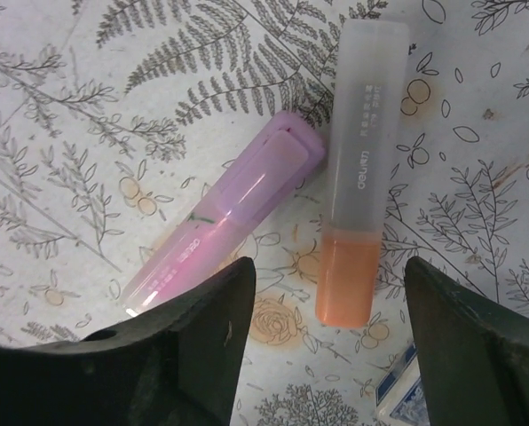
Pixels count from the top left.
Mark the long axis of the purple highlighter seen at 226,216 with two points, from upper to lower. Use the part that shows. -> 310,127 and 132,315
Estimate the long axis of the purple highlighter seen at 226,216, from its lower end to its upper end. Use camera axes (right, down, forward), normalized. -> x=0.62, y=-0.63, z=-0.46
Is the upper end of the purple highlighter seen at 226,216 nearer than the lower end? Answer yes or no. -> Yes
